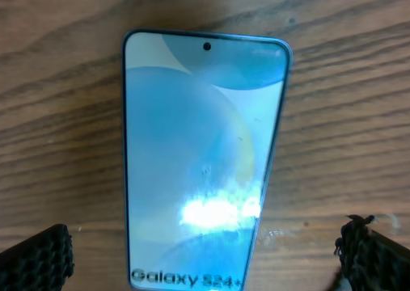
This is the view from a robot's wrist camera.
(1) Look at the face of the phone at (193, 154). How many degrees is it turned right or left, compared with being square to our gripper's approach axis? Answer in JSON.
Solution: {"direction": "left", "degrees": 1}
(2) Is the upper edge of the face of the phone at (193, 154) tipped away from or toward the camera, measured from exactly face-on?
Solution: toward
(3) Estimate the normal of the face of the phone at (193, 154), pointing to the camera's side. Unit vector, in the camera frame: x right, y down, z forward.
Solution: (0.00, 0.39, -0.92)
